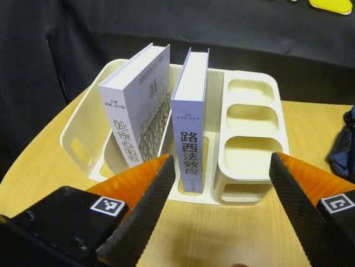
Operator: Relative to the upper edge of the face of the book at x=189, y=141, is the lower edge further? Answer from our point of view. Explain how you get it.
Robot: Normal (right, down, forward): x=-0.14, y=0.72, z=-0.68
Result: Yes
